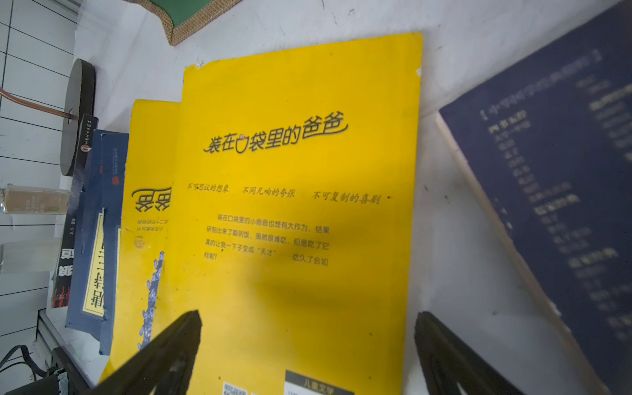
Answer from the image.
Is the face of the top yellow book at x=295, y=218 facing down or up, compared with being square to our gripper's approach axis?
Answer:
up
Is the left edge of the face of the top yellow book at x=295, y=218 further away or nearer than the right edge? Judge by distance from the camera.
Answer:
further away
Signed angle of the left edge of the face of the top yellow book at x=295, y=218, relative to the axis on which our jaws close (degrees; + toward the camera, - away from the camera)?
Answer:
-20
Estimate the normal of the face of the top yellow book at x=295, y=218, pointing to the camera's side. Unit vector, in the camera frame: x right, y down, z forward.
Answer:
(-0.31, -0.08, -0.95)
